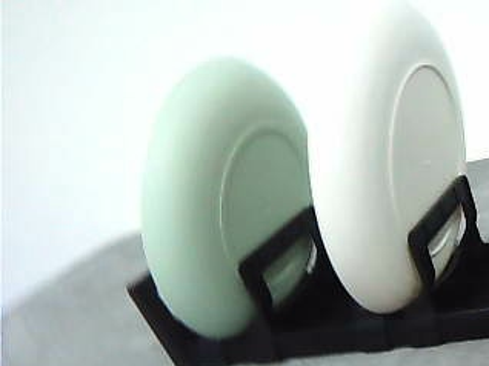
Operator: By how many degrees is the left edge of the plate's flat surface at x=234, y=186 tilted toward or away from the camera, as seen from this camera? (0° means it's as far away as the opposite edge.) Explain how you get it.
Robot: Normal (right, down, forward): [0.82, 0.12, -0.56]
Result: toward the camera by 55 degrees
